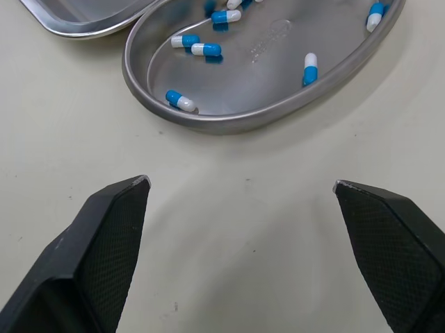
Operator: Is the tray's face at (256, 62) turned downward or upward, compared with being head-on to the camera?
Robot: Upward.
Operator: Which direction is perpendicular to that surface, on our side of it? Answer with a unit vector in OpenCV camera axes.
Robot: (-0.18, -0.40, -0.90)
